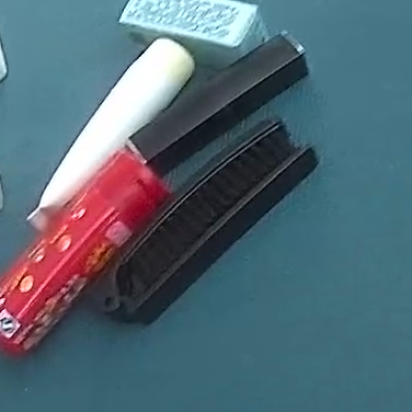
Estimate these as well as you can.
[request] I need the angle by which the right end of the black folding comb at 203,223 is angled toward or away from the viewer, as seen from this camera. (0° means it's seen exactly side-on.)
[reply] 4° away.
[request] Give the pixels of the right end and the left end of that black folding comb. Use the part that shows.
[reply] 297,132 and 110,315
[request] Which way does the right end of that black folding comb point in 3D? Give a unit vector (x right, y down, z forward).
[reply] x=0.71, y=-0.70, z=0.08
